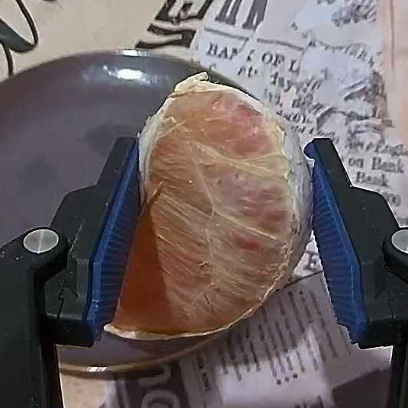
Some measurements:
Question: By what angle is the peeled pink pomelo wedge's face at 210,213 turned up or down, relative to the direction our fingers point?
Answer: 24° up.

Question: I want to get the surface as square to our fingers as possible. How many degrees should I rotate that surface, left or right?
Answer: Turn it 10° right.

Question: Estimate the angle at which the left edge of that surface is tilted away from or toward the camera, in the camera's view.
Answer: 11° away from the camera.

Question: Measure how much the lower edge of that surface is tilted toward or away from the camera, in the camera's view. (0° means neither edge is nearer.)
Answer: 12° away from the camera.

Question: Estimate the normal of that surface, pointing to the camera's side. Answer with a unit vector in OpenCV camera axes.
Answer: (-0.20, 0.19, -0.96)

